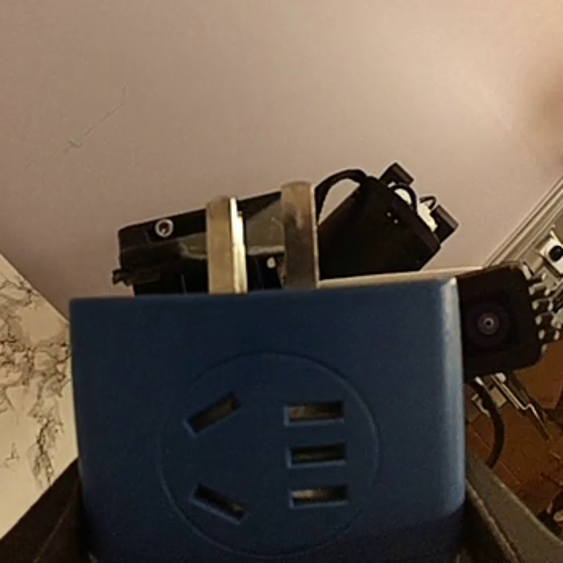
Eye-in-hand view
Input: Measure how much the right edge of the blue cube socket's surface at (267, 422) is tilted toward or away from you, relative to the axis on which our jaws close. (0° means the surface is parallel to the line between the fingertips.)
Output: 0°
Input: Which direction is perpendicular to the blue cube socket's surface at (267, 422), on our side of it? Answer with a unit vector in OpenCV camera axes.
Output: [0.01, -0.04, -1.00]
